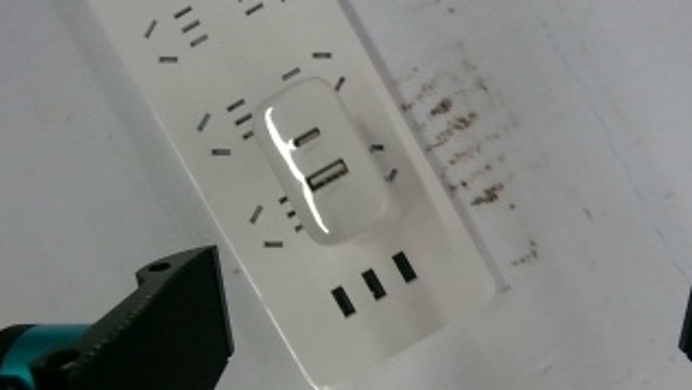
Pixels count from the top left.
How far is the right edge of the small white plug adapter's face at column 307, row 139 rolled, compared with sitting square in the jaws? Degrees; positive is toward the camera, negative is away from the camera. -2
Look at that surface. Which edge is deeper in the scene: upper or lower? The upper edge
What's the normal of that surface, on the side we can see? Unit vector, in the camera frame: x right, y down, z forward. (-0.08, -0.24, -0.97)
